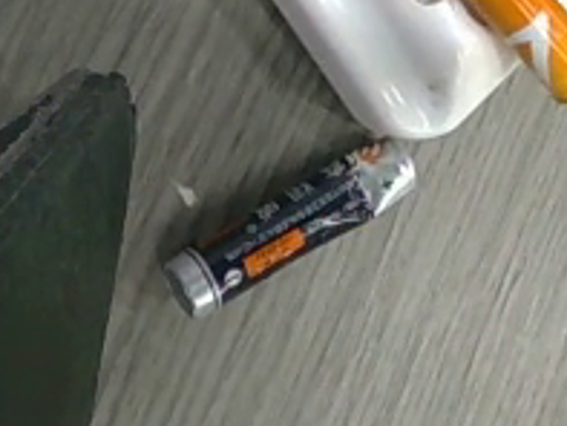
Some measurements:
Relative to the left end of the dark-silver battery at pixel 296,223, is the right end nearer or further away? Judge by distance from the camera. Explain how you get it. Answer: Ends: right 414,155; left 175,294
Axis, left to right (right, down, forward): x=0.82, y=-0.46, z=0.34
Result: further away
